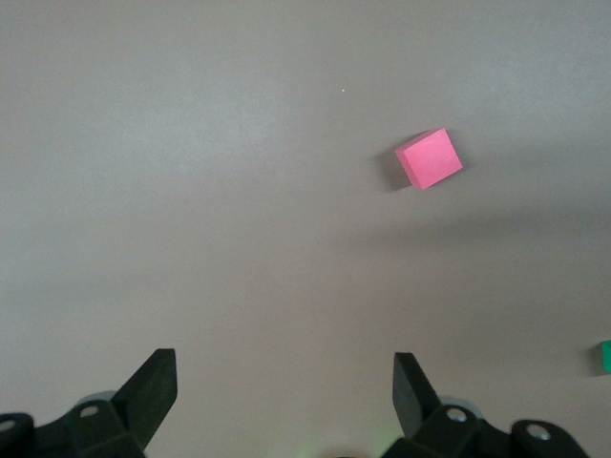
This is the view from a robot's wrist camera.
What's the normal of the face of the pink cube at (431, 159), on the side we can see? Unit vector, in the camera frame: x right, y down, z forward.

(-0.08, 0.20, -0.98)

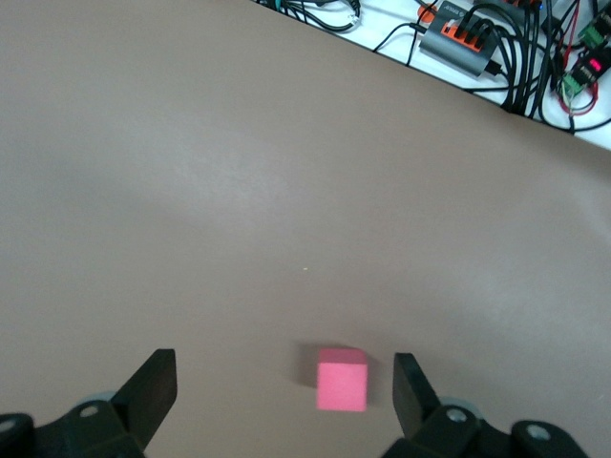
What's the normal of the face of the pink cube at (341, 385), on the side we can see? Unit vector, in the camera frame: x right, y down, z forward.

(-0.08, -0.04, -1.00)

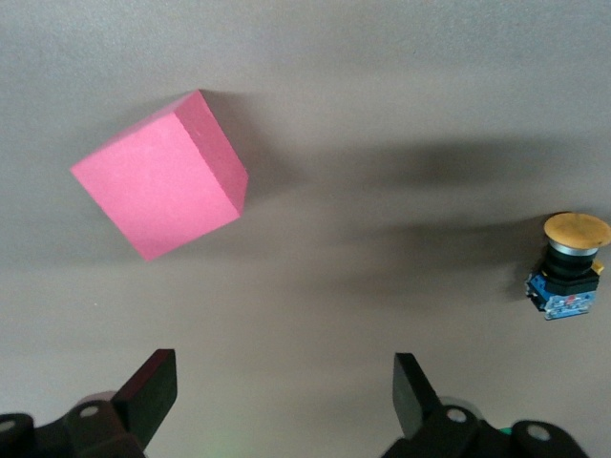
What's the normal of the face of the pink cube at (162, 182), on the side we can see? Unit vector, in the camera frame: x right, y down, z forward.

(0.04, 0.48, -0.88)

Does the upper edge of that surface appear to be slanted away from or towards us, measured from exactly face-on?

towards

